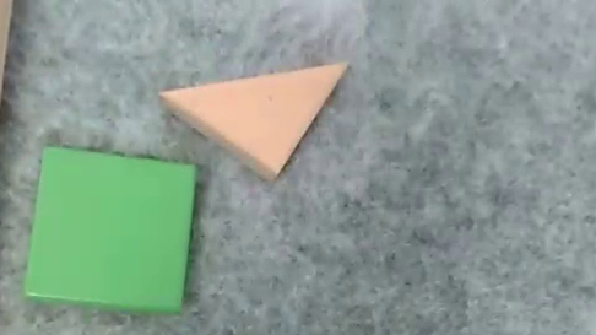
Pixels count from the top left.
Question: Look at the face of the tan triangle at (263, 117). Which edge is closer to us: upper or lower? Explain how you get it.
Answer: Normal (right, down, forward): [0.21, -0.30, -0.93]
Result: Lower.

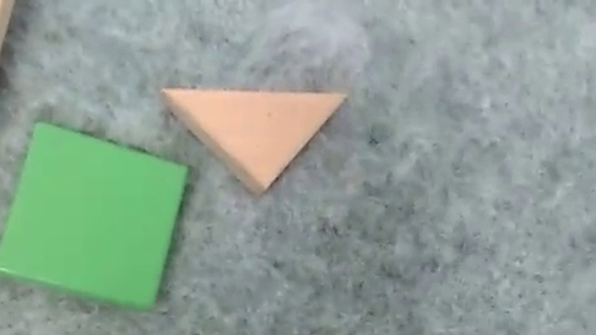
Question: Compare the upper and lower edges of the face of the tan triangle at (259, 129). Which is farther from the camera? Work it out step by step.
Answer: Normal (right, down, forward): [0.33, -0.28, -0.90]
Result: Upper.

